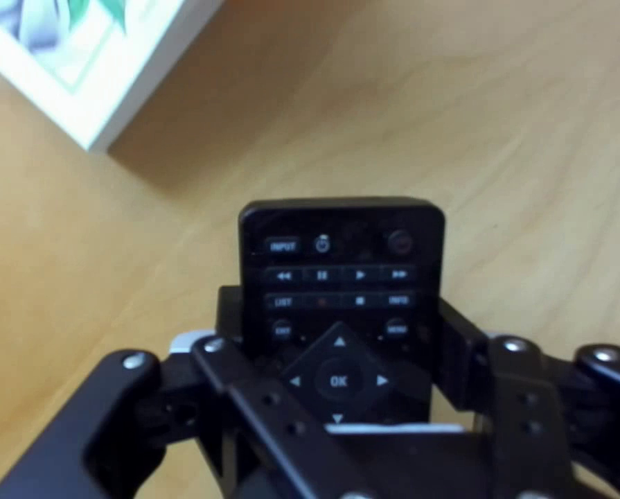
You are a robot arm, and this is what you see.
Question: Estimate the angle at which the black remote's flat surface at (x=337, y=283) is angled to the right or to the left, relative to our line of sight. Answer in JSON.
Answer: {"direction": "right", "degrees": 4}

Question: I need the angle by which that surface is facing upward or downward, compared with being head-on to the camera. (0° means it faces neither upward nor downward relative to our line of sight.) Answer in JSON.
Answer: {"direction": "down", "degrees": 12}

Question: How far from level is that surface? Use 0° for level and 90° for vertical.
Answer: 2°

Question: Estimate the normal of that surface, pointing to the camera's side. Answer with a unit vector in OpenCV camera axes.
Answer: x=0.03, y=0.14, z=-0.99

